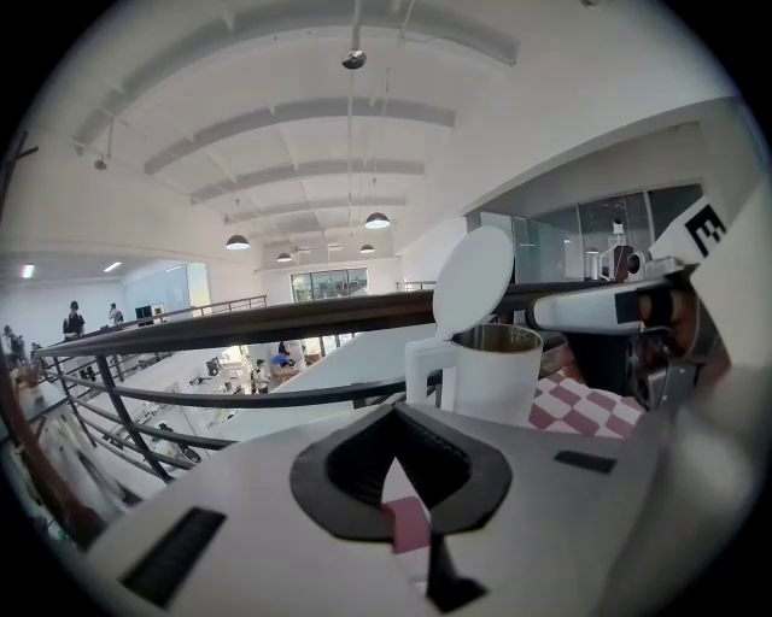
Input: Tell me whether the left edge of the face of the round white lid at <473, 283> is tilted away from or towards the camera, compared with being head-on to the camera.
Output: Away
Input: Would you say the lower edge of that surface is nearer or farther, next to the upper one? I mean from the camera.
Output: Nearer
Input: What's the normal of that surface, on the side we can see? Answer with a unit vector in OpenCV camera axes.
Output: x=-0.91, y=-0.34, z=-0.23
